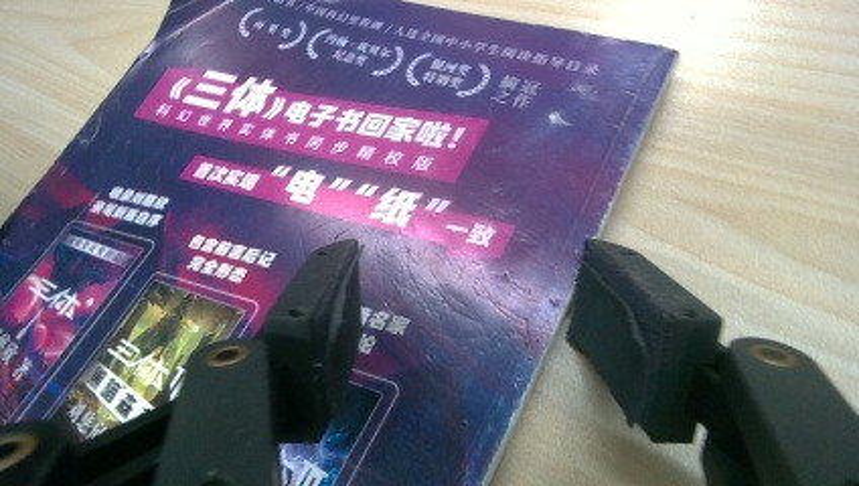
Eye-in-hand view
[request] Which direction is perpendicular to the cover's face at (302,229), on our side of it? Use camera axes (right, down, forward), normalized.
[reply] (-0.19, -0.42, -0.89)
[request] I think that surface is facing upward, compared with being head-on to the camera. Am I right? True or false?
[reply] True.
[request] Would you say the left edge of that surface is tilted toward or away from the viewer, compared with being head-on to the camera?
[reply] Away.
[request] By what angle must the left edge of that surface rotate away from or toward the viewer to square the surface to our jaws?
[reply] Turn it toward the viewer by 11 degrees.
